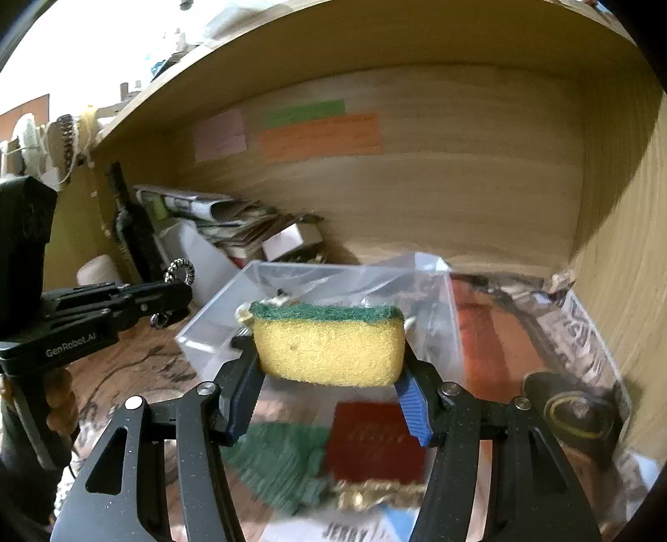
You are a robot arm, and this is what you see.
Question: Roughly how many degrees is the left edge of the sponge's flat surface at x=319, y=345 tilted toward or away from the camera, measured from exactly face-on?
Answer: 20 degrees away

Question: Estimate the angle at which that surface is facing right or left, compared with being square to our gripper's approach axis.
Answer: 20 degrees left

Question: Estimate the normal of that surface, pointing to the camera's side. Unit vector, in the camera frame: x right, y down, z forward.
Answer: (-0.29, -0.16, -0.95)

